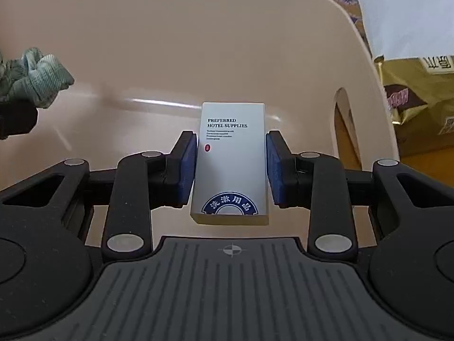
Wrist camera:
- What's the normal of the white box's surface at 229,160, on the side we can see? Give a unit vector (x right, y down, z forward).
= (-0.02, -0.37, -0.93)
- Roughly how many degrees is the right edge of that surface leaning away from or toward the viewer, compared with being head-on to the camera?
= 1 degree toward
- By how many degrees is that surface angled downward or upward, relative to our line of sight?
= 23 degrees up
